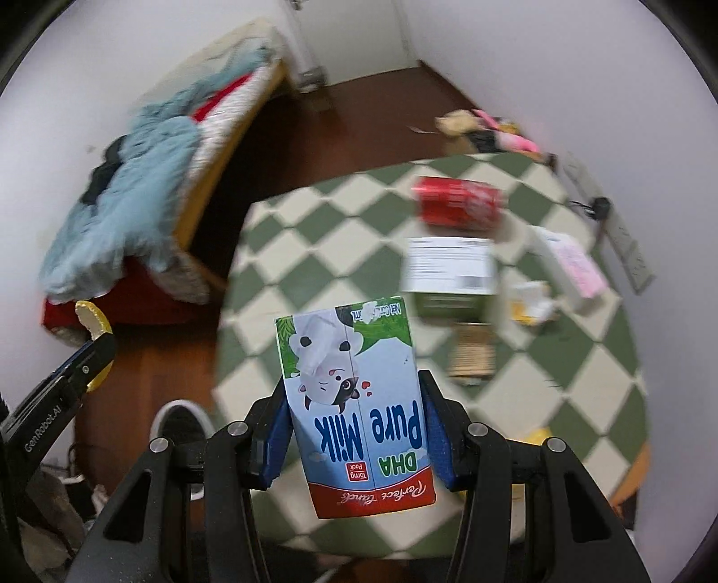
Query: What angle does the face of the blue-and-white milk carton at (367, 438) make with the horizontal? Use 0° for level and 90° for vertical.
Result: 19 degrees
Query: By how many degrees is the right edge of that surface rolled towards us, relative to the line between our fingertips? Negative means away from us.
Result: 4
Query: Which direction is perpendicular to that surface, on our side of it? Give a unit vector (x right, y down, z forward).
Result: x=-0.06, y=-0.24, z=-0.97
